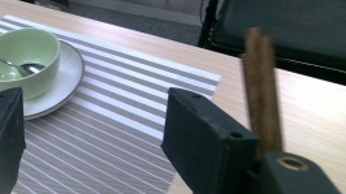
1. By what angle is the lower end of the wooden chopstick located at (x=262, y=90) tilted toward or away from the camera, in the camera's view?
5 degrees away from the camera.
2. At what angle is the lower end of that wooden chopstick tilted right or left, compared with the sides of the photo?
6 degrees right.
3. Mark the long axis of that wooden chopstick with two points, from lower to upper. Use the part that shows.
(x=268, y=154) and (x=255, y=27)
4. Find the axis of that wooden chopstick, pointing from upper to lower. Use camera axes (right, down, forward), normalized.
(0.10, 0.99, 0.08)
